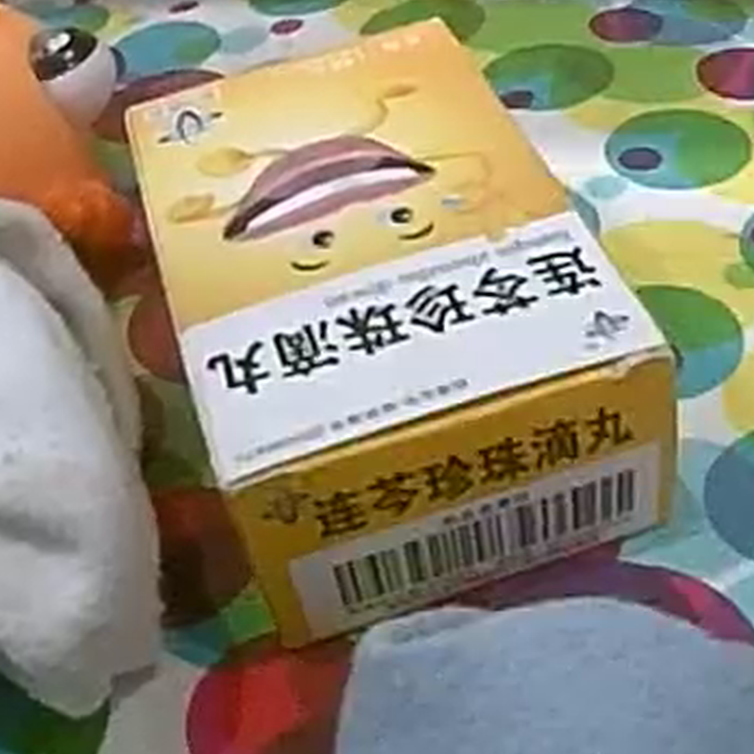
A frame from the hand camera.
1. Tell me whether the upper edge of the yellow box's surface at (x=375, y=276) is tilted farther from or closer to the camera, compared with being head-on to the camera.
Farther from the camera.
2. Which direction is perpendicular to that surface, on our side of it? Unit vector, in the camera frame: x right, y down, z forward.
(-0.16, -0.72, -0.67)
